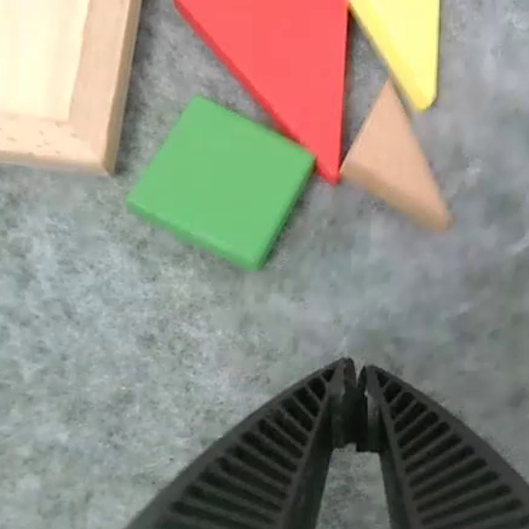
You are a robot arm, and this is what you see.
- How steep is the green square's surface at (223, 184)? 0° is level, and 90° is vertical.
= 3 degrees.
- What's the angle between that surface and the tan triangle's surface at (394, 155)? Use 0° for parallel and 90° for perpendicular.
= 11 degrees.
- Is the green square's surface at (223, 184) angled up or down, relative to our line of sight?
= Up.
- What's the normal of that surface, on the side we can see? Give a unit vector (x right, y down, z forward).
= (0.00, -0.25, -0.97)
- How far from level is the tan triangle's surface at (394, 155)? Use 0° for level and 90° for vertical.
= 13 degrees.
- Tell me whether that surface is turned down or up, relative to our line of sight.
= Up.
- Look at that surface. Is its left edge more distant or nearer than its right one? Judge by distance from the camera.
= Nearer.
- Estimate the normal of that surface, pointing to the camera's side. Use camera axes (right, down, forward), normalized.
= (0.17, -0.34, -0.92)
